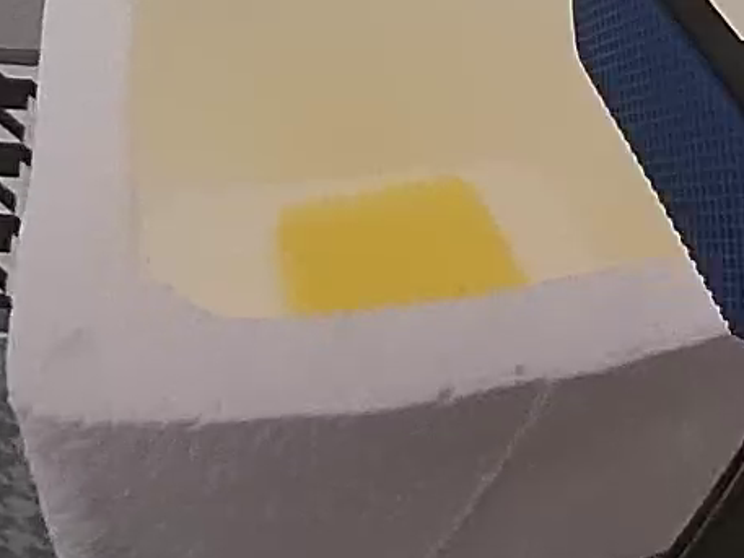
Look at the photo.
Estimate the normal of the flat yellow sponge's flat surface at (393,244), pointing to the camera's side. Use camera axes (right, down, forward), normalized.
(0.05, -0.57, -0.82)
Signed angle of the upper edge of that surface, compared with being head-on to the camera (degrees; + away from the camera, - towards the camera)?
37
